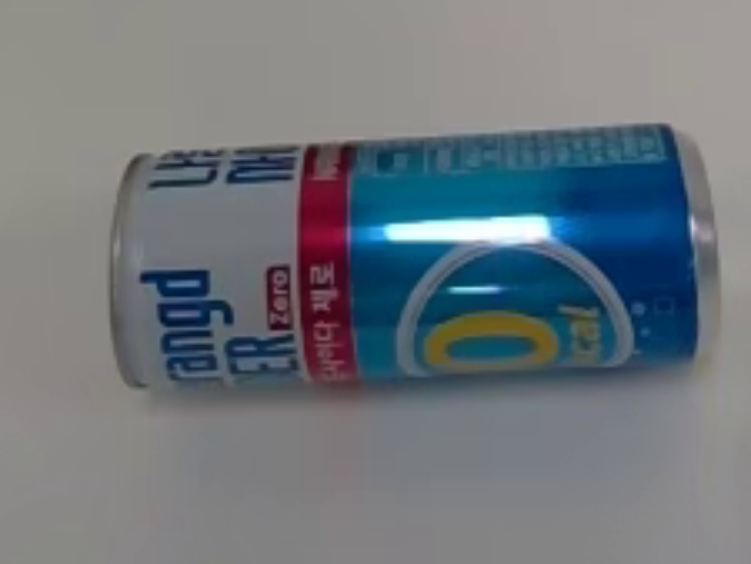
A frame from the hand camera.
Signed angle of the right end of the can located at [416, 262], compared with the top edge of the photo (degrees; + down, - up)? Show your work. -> Ends: right [717, 248]; left [112, 274]
Result: -2
